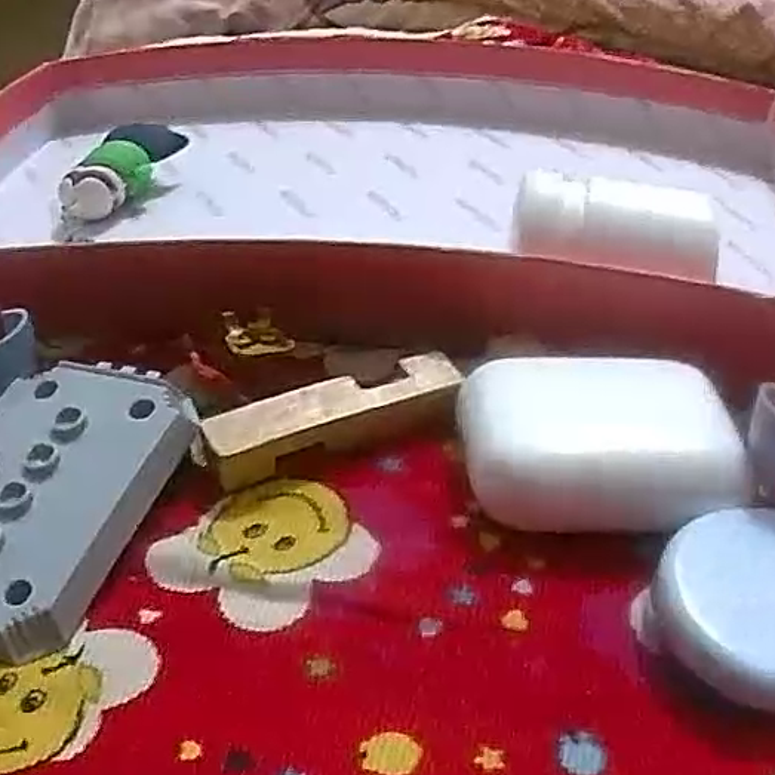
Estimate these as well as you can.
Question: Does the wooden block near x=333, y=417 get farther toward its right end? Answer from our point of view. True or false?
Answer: True

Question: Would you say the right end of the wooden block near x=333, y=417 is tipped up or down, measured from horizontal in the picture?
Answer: Up

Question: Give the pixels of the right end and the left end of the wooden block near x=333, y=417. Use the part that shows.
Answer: x=463, y=384 and x=205, y=455

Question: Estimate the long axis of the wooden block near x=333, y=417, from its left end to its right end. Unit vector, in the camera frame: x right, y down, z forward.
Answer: [0.90, -0.24, 0.37]

